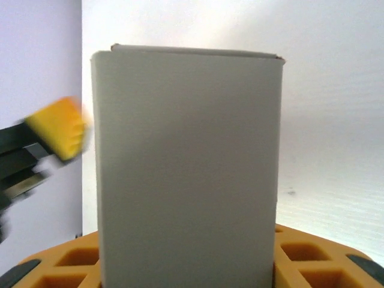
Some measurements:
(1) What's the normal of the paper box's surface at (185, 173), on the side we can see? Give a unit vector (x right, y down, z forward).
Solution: (0.13, 0.09, -0.99)
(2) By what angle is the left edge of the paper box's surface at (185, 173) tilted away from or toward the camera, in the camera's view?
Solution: 6 deg toward.
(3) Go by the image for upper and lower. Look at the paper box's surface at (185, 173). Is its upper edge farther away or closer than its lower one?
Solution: Closer.
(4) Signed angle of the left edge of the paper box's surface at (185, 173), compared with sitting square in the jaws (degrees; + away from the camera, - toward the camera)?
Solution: -8
